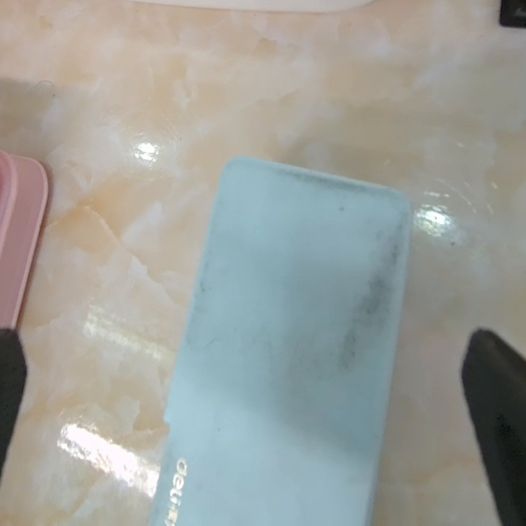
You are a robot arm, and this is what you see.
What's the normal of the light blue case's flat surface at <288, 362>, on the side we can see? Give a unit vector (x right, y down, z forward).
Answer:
[-0.27, 0.01, -0.96]
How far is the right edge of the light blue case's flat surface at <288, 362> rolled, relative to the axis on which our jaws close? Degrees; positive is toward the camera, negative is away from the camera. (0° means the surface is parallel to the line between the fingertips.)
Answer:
18
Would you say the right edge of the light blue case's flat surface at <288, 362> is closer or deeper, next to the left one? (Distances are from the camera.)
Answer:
closer
